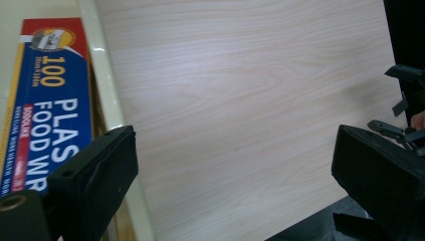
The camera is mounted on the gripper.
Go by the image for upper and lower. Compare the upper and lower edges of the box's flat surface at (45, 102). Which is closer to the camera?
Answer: The lower edge.
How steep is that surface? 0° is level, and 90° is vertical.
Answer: 36 deg.
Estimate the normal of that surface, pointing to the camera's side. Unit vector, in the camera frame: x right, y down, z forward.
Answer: [0.16, -0.58, -0.80]
